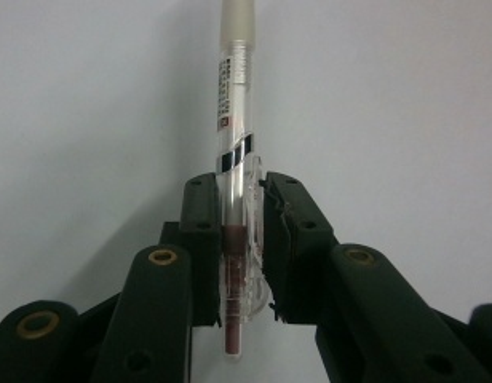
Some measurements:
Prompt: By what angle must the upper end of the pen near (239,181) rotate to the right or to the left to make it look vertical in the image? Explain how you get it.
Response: Ends: upper (234,0); lower (244,358)
Result: Turn it to the right by 2°.

